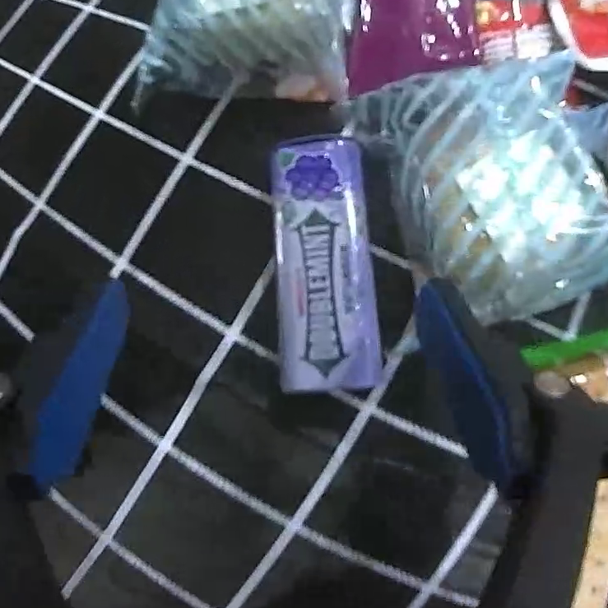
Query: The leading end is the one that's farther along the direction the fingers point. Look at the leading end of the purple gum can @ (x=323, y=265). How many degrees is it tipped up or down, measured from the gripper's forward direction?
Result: 50° up
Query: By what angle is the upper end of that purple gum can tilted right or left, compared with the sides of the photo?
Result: 4° left
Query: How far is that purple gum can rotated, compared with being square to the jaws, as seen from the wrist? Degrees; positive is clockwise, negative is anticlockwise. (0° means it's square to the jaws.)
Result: -3
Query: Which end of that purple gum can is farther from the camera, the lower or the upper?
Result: the upper end
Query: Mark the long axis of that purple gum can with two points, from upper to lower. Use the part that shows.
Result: (x=314, y=137) and (x=330, y=392)
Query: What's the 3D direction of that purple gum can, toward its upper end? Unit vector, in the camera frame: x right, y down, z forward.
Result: [-0.05, -0.99, 0.13]
